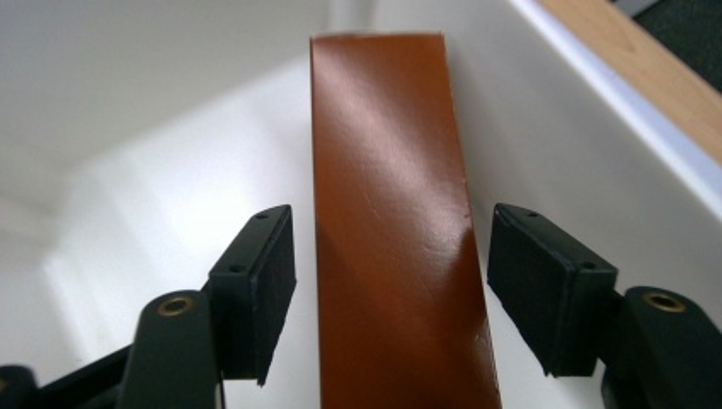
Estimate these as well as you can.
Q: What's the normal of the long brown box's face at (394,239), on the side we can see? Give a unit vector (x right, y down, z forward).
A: (0.03, -0.27, -0.96)
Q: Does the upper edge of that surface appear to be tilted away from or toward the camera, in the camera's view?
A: Away from the camera
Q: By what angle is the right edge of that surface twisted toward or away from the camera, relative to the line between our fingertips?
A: 1 deg away from the camera
